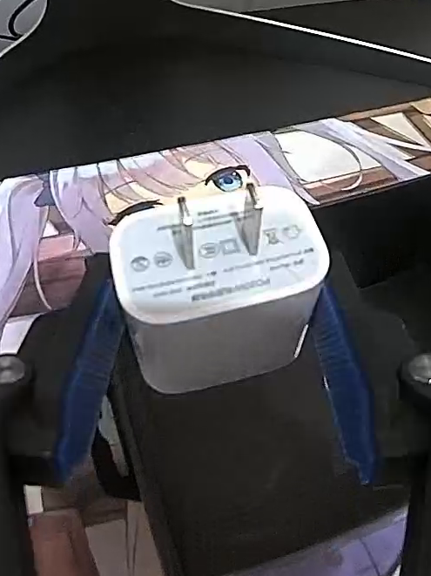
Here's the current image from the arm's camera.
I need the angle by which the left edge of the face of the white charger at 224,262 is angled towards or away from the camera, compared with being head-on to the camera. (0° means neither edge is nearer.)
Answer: 5° towards
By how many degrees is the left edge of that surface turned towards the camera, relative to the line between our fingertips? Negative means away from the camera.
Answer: 3
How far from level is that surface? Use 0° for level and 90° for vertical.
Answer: 11°
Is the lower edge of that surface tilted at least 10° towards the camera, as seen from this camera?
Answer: yes
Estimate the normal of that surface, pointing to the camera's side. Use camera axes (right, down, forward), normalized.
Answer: x=0.07, y=-0.42, z=-0.91
